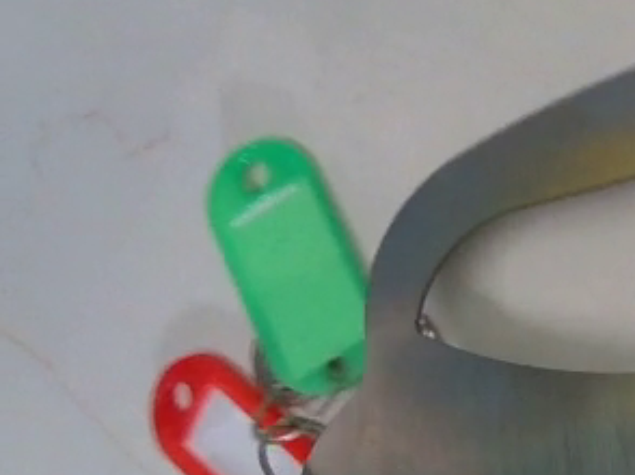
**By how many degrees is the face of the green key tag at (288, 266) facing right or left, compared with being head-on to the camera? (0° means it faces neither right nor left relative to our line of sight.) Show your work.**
Normal (right, down, forward): x=-0.59, y=-0.18, z=-0.79
Result: 39 degrees left.

